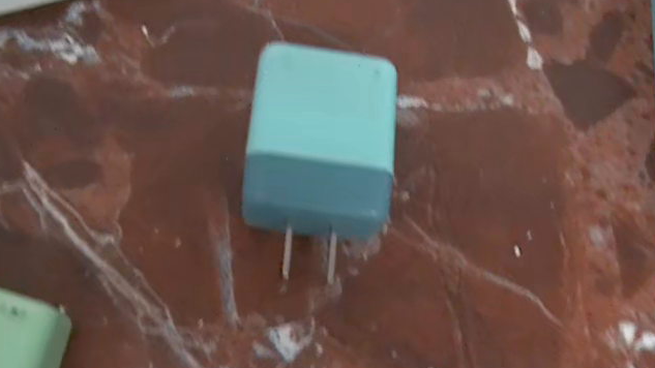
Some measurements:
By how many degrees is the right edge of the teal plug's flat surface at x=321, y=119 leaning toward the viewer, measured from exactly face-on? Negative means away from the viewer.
-8
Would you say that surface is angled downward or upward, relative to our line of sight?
upward
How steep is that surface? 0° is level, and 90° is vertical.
4°
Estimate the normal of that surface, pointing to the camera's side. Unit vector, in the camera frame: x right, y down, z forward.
[0.13, -0.35, -0.93]
